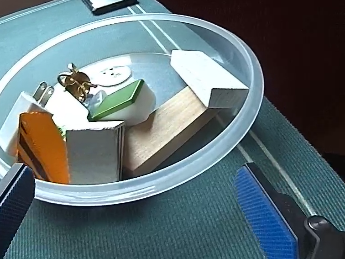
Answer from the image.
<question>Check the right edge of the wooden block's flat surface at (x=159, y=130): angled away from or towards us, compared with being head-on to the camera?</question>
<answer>Towards us.</answer>
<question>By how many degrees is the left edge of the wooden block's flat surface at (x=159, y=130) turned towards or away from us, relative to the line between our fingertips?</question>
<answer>Away from us by 10°.</answer>
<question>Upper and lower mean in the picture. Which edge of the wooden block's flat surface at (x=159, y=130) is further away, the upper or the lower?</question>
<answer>The upper edge.</answer>
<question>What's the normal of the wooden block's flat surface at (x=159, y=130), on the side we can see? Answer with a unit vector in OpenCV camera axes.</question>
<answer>(-0.09, -0.69, -0.72)</answer>
